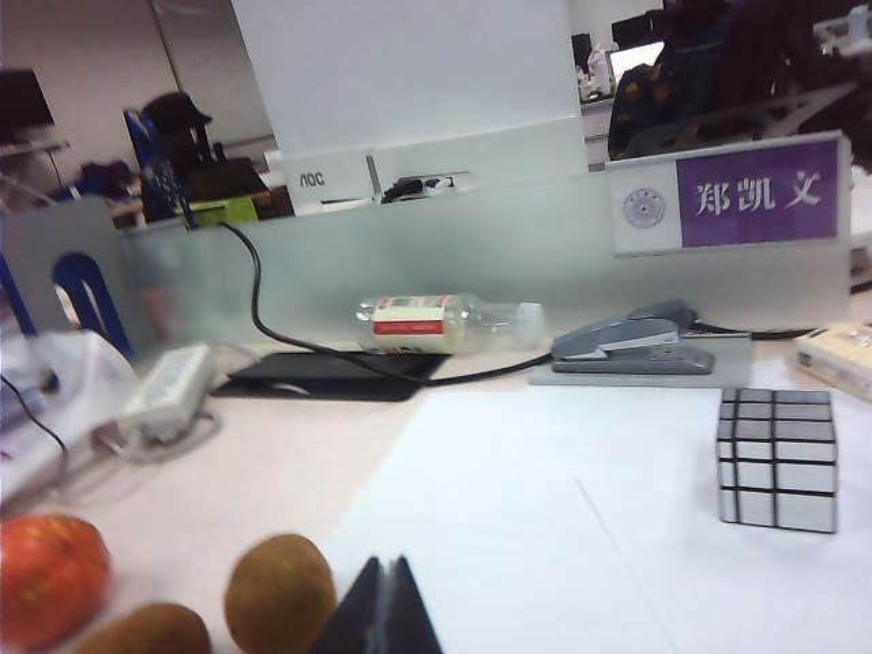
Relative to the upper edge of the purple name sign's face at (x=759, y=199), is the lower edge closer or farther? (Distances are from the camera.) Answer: farther
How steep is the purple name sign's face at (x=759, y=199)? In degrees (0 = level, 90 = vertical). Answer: 89°
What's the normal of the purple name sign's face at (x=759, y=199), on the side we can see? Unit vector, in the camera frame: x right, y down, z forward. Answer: (-0.42, 0.44, -0.80)
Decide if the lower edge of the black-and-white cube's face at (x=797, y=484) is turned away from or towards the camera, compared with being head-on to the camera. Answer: away
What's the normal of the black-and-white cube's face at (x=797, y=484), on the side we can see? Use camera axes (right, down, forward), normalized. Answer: (-0.44, 0.39, -0.81)
